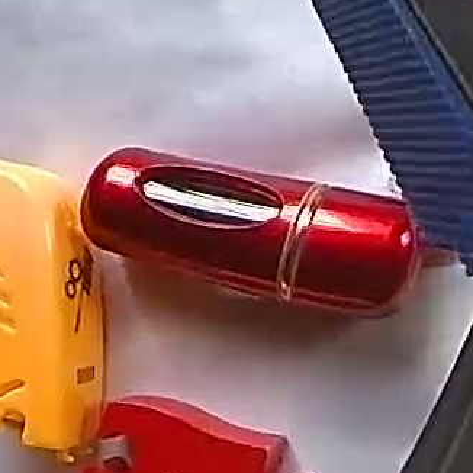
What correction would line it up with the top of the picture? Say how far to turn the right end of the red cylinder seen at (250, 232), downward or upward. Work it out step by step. Ends: right (417, 264); left (85, 187)
Result: turn it 13° up
